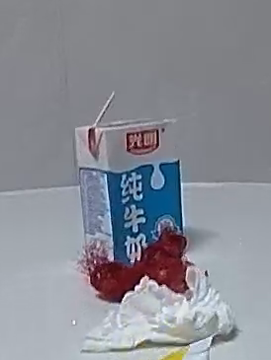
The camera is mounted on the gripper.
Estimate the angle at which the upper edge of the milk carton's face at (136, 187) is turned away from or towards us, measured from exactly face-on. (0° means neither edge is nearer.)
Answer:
7° towards
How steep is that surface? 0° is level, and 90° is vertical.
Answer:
88°
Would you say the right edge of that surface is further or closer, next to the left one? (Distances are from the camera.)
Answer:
further
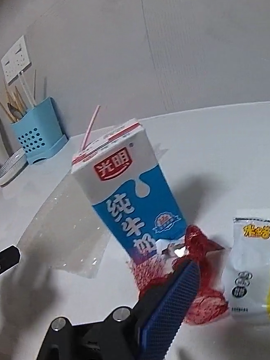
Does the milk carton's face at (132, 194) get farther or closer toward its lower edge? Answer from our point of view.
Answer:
farther
